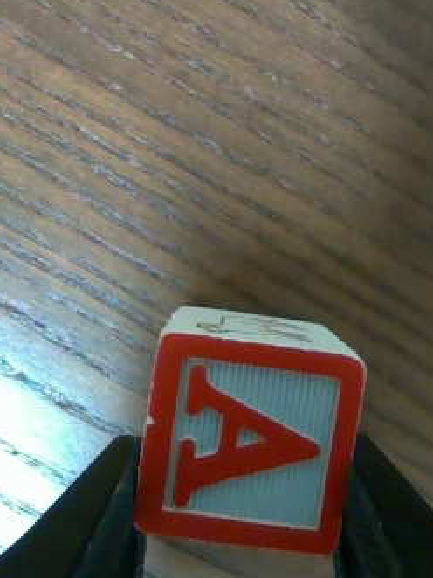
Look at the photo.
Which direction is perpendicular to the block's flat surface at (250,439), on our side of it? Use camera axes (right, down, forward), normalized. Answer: (-0.04, 0.08, -1.00)
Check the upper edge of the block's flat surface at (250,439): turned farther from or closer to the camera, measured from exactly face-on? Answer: Closer to the camera.
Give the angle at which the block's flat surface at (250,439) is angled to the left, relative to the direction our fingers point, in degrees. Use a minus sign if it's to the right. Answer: 1
